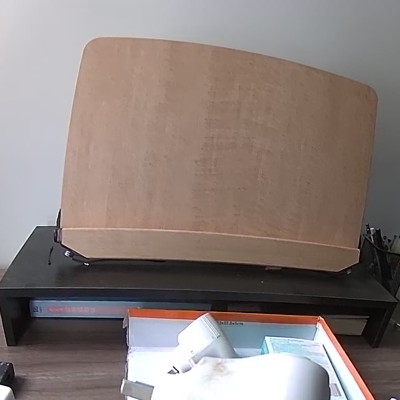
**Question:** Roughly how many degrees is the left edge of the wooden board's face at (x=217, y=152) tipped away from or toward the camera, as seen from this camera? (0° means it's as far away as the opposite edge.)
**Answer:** toward by 11°

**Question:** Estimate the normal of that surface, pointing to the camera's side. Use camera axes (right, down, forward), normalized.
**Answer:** (0.15, 0.00, -0.99)

